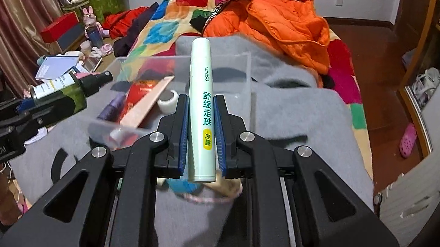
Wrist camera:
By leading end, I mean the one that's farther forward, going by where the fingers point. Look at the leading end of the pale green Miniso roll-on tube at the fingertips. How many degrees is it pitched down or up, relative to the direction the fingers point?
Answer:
Up by 32°
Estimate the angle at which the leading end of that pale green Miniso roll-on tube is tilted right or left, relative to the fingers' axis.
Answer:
Left by 1°
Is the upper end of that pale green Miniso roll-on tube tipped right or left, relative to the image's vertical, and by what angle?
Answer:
Left by 1°
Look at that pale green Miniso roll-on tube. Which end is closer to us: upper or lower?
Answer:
Lower
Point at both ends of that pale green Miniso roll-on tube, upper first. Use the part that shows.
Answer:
(x=199, y=37) and (x=203, y=182)
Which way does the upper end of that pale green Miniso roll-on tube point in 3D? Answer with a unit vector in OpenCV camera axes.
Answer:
[-0.07, -0.92, 0.38]
